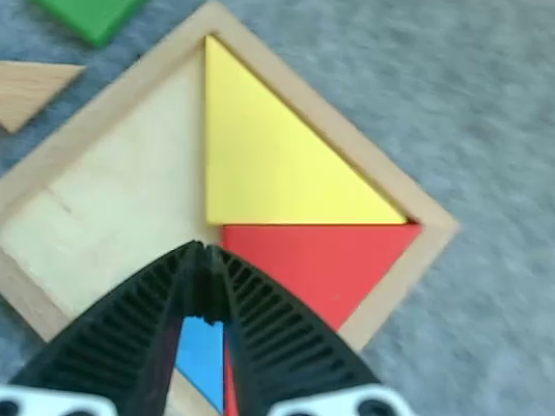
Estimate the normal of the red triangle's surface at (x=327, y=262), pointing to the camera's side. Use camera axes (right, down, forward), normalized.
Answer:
[0.20, -0.15, -0.97]
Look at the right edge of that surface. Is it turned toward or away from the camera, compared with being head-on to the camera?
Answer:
away from the camera
